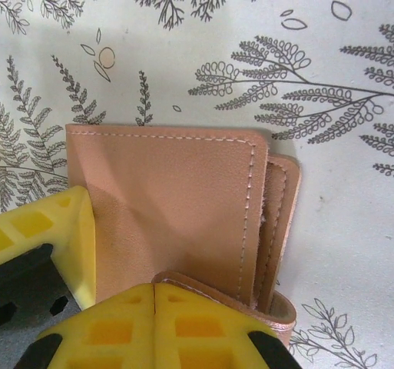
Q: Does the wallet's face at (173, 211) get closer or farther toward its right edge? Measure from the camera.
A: Closer
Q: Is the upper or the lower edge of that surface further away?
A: Lower
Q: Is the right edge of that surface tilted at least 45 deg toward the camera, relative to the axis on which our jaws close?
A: No
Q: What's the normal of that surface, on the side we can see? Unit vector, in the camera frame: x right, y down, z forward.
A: (-0.34, 0.18, -0.92)
